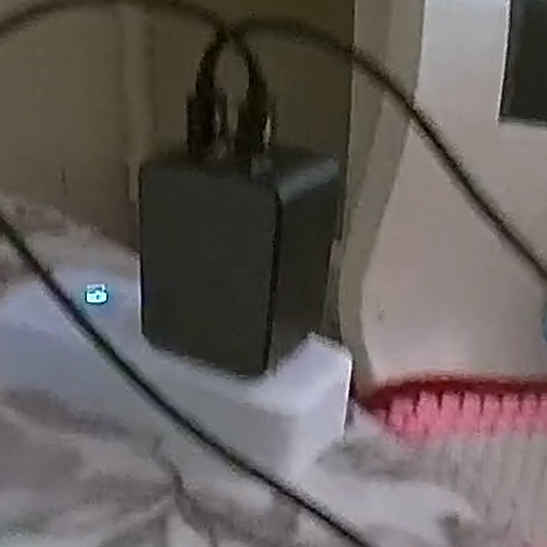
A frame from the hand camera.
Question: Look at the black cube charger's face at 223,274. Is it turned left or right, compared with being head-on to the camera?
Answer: Left.

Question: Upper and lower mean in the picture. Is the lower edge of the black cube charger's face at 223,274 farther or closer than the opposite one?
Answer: Farther.

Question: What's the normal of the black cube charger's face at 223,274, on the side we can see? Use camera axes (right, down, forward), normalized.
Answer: [-0.39, 0.36, -0.85]

